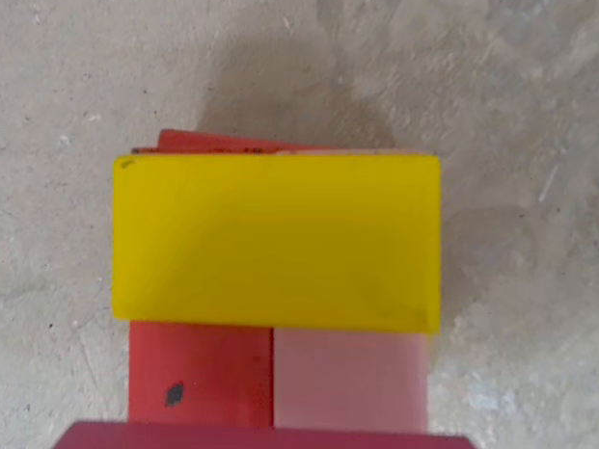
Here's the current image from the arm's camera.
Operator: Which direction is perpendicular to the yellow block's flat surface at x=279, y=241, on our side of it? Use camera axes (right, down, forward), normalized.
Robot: (-0.08, 0.05, -1.00)
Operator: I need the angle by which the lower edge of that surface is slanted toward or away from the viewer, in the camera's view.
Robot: 4 deg away
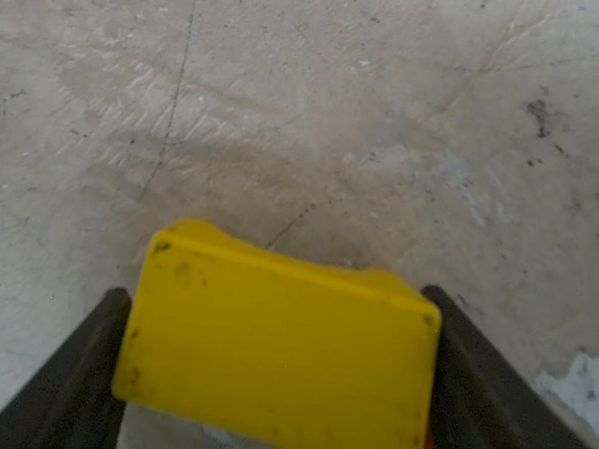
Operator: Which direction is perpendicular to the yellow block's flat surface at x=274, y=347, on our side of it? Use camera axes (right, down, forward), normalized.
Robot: (0.04, 0.12, -0.99)
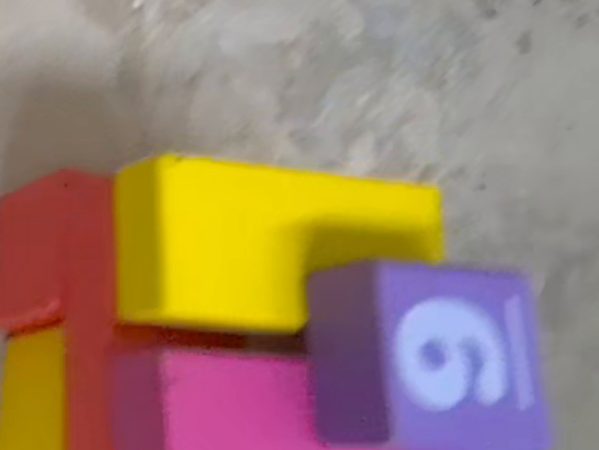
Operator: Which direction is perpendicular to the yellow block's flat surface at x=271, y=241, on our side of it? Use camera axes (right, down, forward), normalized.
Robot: (0.68, -0.17, -0.72)
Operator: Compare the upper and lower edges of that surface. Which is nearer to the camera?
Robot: lower
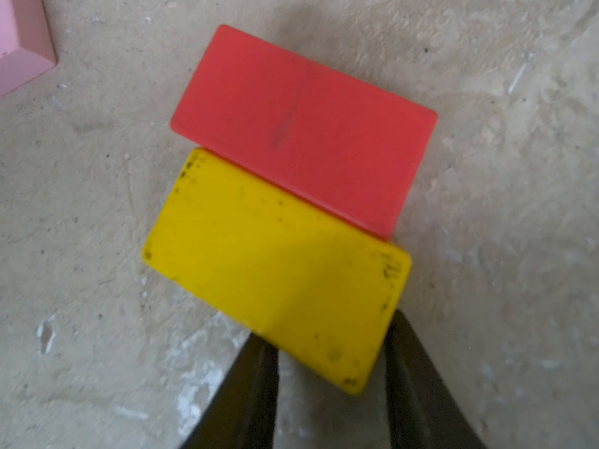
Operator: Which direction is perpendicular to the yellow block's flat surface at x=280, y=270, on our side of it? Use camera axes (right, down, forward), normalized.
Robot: (-0.26, 0.05, -0.97)
